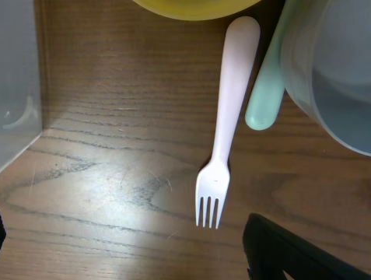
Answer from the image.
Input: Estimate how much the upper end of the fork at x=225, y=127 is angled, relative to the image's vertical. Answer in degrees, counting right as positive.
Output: 12
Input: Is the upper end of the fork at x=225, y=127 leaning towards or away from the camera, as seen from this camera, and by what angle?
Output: 17° towards
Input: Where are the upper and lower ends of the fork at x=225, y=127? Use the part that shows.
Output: x=247, y=16 and x=204, y=228
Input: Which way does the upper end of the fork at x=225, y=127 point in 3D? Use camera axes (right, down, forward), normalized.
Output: x=0.14, y=-0.94, z=-0.32
